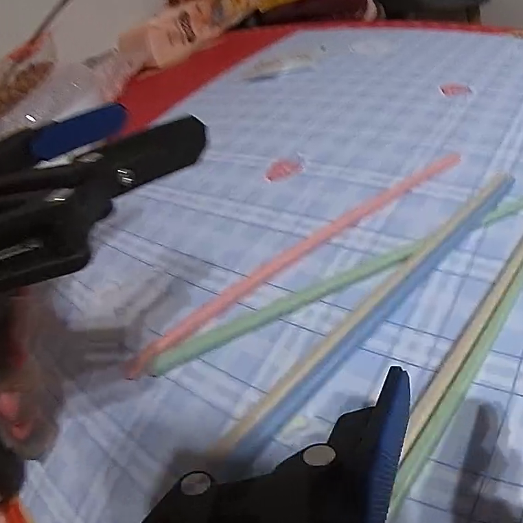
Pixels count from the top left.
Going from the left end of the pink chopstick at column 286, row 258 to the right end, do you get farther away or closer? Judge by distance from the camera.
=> farther away
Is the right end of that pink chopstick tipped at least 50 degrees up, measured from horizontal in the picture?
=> no
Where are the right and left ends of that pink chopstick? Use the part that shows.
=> column 459, row 156 and column 125, row 373
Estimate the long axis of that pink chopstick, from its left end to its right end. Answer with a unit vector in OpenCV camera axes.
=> [0.84, -0.52, 0.15]
